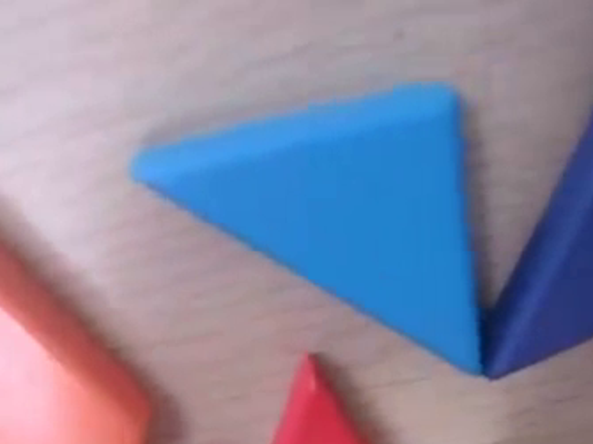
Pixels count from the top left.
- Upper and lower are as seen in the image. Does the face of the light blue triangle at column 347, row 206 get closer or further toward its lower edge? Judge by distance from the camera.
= Further.
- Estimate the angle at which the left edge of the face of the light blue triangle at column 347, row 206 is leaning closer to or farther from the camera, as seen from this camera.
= Closer to the camera by 8°.
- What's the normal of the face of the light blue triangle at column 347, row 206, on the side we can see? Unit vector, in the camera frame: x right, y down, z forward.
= (0.07, 0.39, -0.92)
